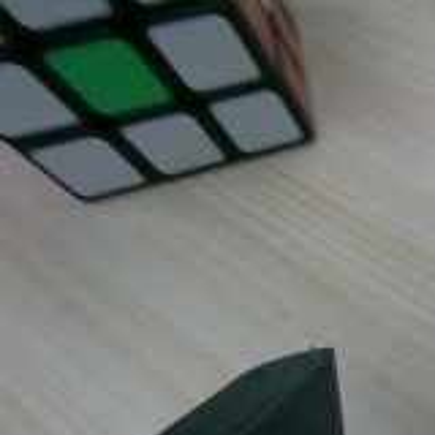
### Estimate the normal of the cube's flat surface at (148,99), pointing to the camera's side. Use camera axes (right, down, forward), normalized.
(0.02, 0.75, -0.67)

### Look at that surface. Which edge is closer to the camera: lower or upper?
The upper edge

